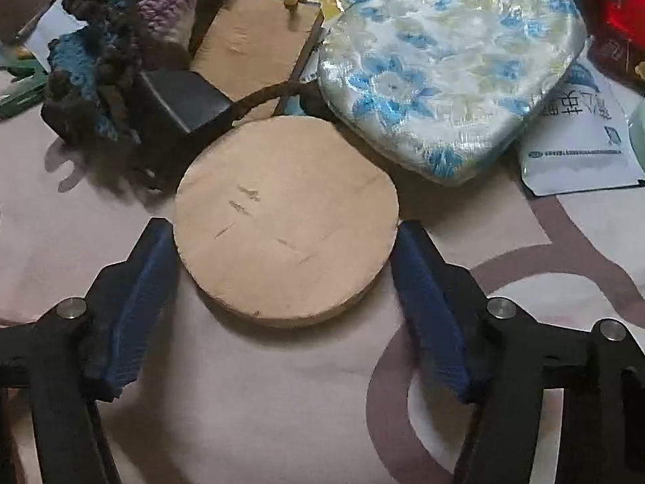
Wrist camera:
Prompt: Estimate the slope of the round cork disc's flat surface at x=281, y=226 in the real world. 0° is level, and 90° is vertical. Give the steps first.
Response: Normal (right, down, forward): [0.01, -0.28, -0.96]
Up: [-0.02, -0.31, -0.95]
Result: 2 deg

